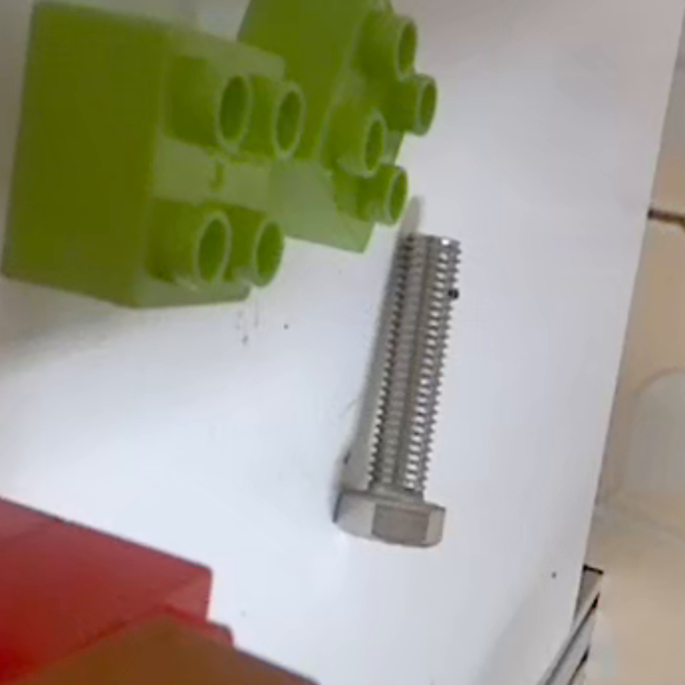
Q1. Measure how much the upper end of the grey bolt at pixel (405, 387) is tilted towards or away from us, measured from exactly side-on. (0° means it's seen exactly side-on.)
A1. 2 deg away from us

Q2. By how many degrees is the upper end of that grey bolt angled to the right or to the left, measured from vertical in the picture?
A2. 10 deg to the right

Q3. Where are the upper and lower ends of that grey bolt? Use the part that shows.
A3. (431, 232) and (379, 542)

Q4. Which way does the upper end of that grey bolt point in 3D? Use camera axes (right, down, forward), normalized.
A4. [0.18, -0.98, 0.06]

